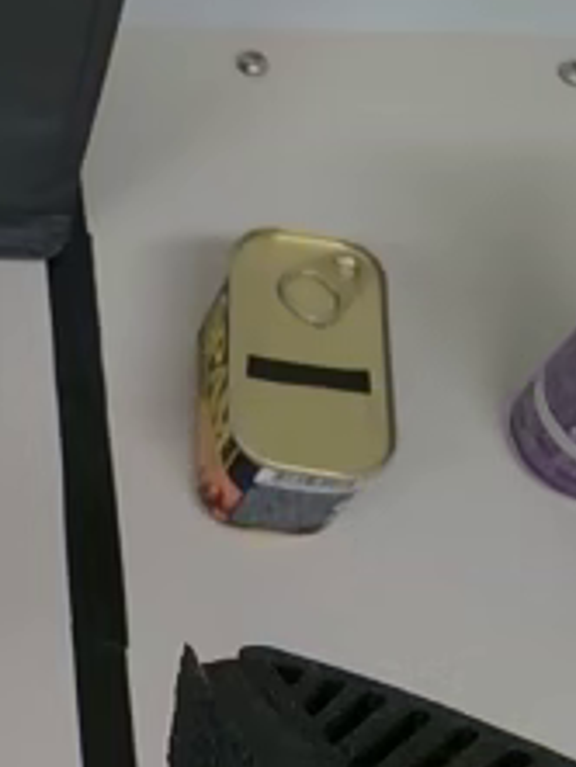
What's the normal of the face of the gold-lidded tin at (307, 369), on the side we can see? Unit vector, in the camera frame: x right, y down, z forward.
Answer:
x=0.31, y=-0.56, z=-0.77
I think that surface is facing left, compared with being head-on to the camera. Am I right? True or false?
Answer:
false
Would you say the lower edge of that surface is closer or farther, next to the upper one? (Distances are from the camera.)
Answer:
closer
